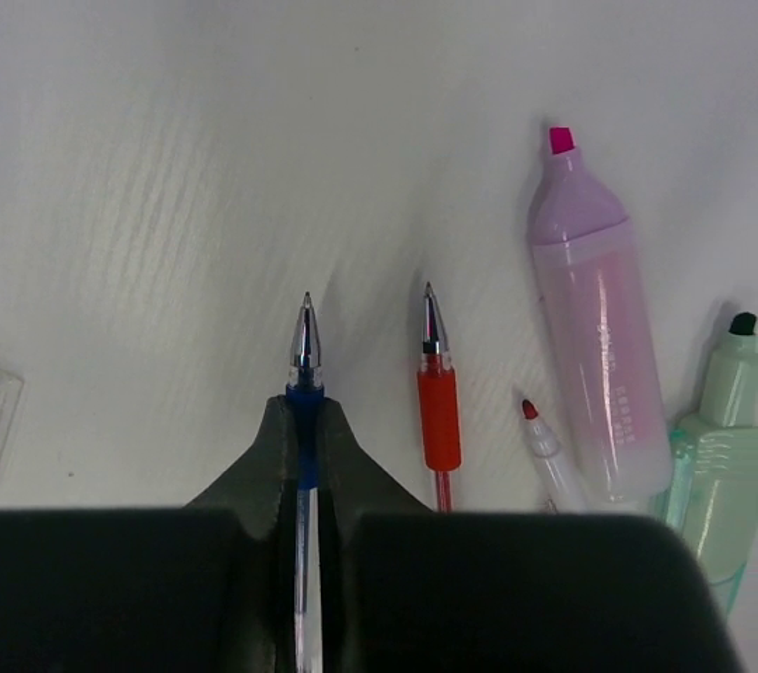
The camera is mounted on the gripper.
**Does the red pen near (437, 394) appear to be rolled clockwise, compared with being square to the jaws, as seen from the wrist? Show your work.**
Ends: upper (429, 282); lower (445, 511)
Axis, lower to upper (right, down, forward): [-0.10, -0.96, -0.25]
Fingers: [-0.08, -0.76, 0.65]
Result: nope

